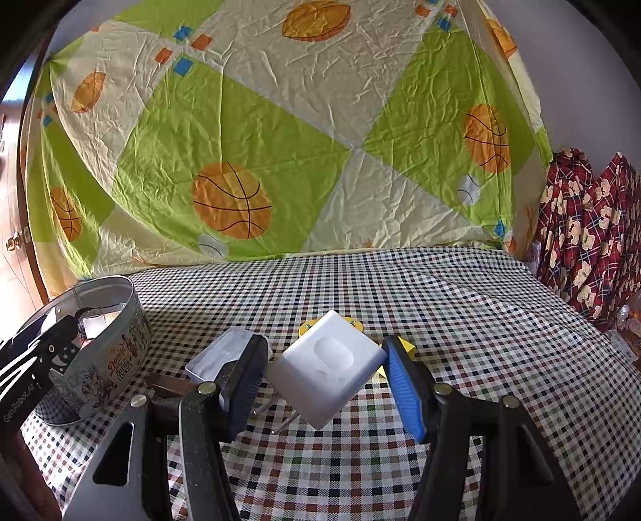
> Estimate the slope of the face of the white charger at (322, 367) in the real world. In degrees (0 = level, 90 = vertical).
31°
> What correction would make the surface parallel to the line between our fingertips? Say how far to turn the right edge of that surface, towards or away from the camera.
turn it away from the camera by 3°
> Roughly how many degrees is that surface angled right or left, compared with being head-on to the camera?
left by 3°
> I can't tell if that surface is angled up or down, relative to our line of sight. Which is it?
up
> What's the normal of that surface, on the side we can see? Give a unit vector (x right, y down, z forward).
(-0.05, -0.61, -0.79)
